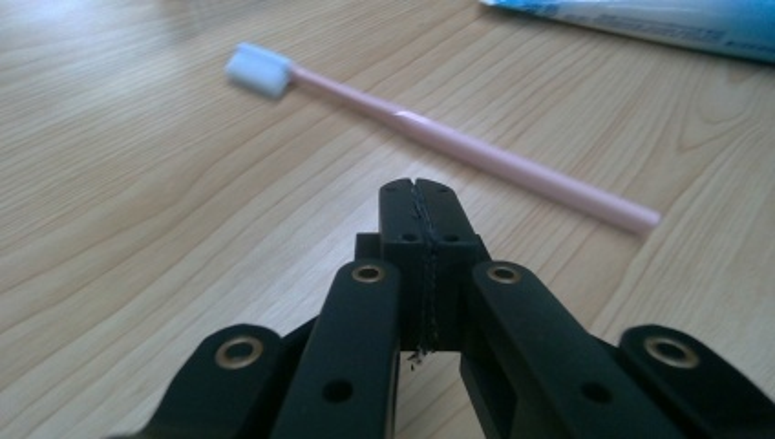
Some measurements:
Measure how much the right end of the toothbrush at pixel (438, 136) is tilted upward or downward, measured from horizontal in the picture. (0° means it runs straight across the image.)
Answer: 23 deg down
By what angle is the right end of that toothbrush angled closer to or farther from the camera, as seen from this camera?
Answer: 4 deg closer
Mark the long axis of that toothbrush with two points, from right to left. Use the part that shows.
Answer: (655, 228) and (229, 49)
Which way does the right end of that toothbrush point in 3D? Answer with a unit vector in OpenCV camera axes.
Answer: x=0.91, y=0.41, z=-0.09
